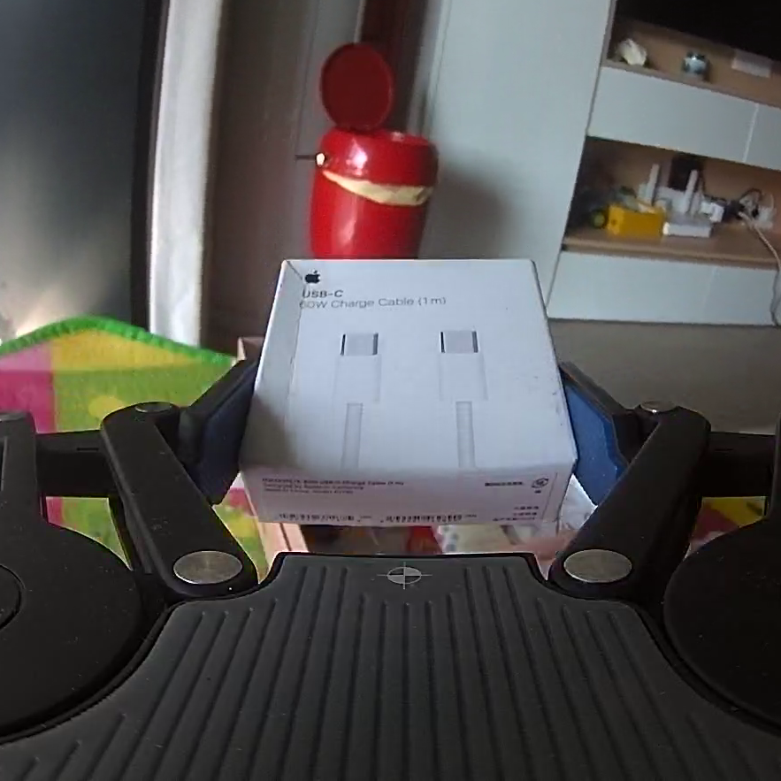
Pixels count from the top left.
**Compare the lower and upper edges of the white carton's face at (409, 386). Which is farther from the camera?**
The upper edge.

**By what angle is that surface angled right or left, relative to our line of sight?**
2 deg left.

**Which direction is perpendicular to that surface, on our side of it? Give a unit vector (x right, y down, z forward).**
[-0.04, -0.59, -0.81]

